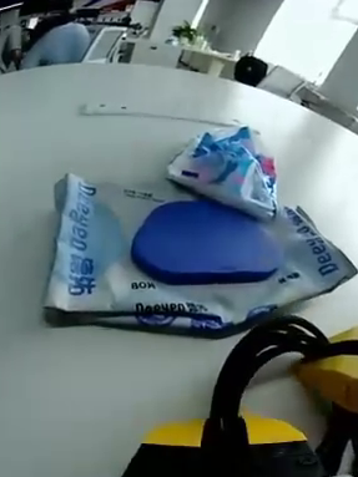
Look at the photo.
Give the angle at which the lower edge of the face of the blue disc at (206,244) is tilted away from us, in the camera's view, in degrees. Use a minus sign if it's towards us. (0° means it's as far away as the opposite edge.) -44
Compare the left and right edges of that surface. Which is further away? right
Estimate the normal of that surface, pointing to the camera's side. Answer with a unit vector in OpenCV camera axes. [0.23, -0.68, -0.69]
